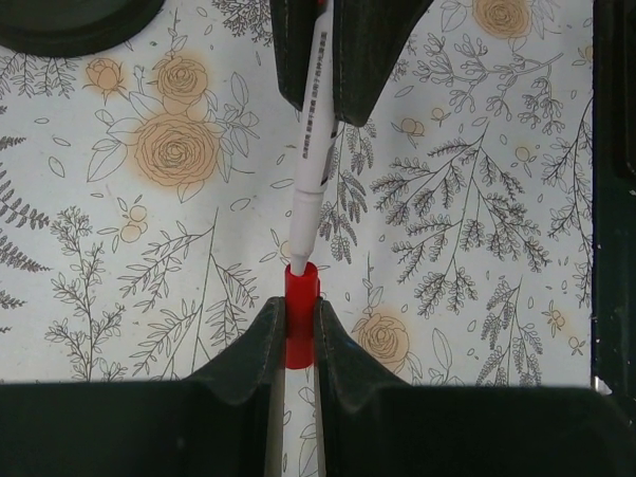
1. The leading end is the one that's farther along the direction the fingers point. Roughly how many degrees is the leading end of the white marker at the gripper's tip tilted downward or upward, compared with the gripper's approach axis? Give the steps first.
Ends: upper x=329, y=0; lower x=299, y=275
Axis, lower to upper (right, down, forward): x=0.11, y=-0.87, z=-0.49
Fingers: x=-0.02, y=-0.74, z=0.67
Result: Upward by 72°
